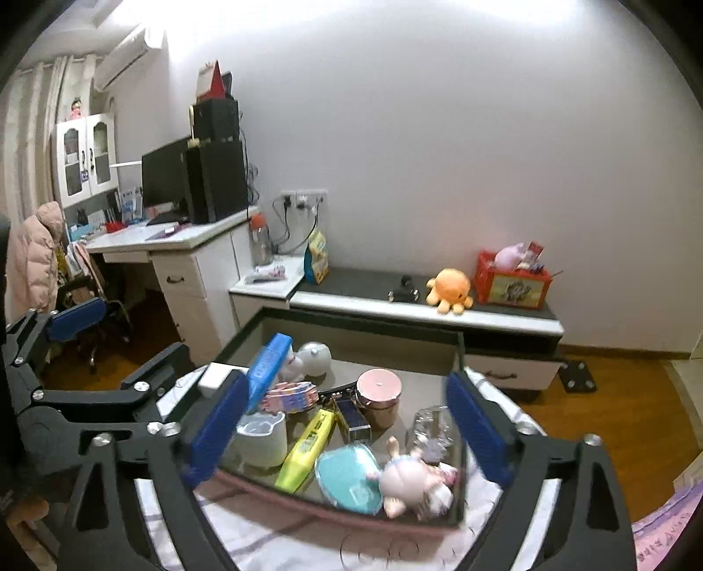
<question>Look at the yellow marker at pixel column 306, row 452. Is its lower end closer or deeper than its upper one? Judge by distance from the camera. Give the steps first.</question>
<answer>Ends: lower column 281, row 492; upper column 330, row 410
Axis, upper to lower (right, down, forward): x=-0.37, y=0.47, z=-0.80
Result: Closer</answer>
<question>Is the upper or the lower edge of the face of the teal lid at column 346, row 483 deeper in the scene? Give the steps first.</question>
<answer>Normal (right, down, forward): x=0.00, y=-0.85, z=-0.53
Result: Upper</answer>
